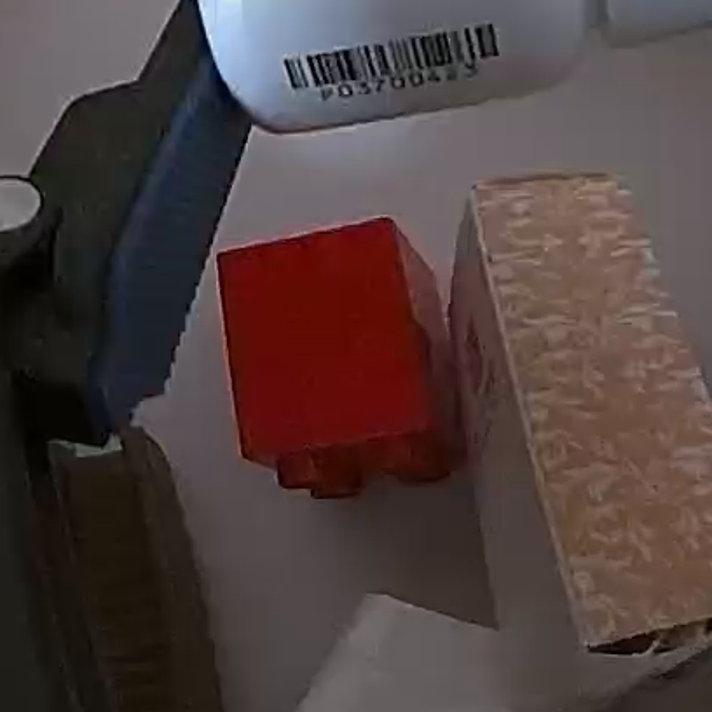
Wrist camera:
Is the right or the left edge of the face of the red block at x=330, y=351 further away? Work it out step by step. Normal (right, down, forward): (-0.29, -0.23, -0.93)
Result: Left.
